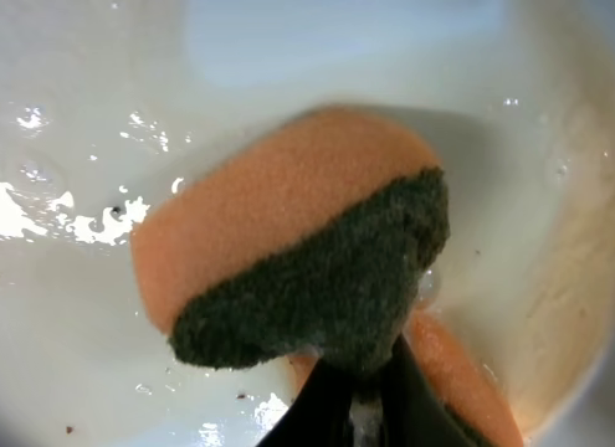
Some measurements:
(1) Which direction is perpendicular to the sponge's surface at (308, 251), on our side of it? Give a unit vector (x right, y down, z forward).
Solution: x=-0.33, y=-0.28, z=-0.90
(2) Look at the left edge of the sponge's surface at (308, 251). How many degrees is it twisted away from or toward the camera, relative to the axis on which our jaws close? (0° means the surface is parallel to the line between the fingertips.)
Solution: 12 degrees away from the camera
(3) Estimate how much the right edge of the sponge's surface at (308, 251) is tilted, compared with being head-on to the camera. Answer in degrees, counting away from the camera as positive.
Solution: -20
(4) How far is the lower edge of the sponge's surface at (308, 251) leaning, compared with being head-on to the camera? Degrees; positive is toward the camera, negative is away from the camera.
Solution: 13
